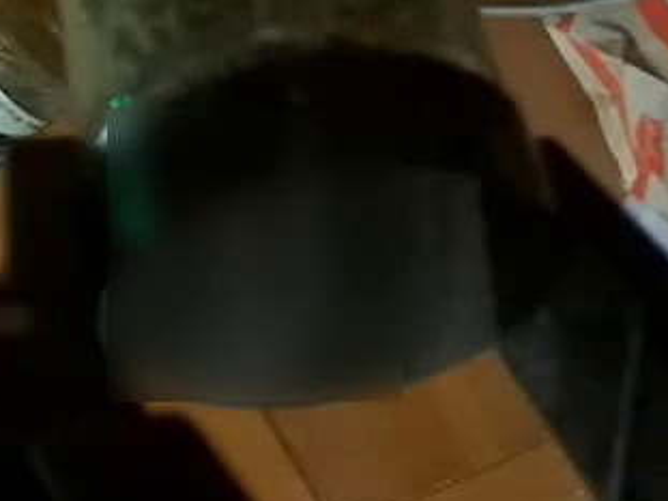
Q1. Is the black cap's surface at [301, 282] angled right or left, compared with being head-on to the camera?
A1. right

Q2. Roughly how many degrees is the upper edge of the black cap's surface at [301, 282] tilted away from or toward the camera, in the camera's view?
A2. 43 degrees toward the camera

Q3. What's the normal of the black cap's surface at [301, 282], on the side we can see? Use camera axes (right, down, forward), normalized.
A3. [0.24, 0.65, -0.72]

